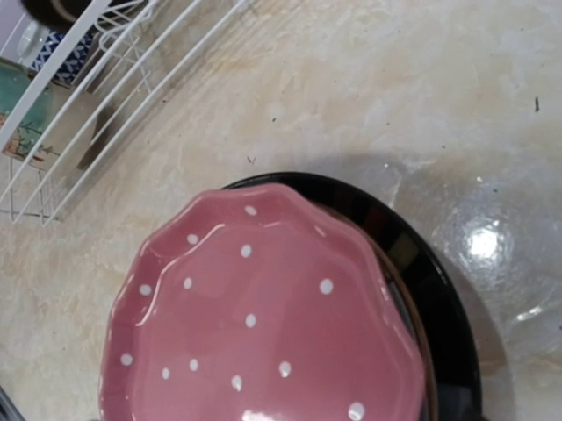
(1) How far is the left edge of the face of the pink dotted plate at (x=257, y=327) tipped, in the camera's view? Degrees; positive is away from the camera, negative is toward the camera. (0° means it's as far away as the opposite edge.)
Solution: 41
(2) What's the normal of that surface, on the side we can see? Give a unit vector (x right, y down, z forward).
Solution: [-0.62, -0.24, -0.75]
